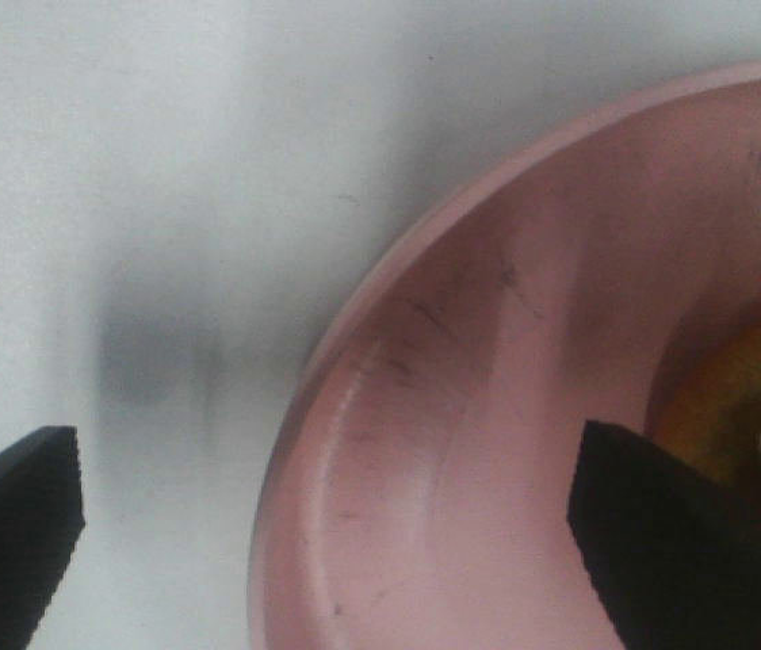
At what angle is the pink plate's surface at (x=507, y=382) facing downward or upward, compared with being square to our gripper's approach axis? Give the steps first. Normal (right, down, forward): (0.18, 0.32, -0.93)
Fingers: (-0.09, -0.39, 0.91)
Result: 4 degrees upward.
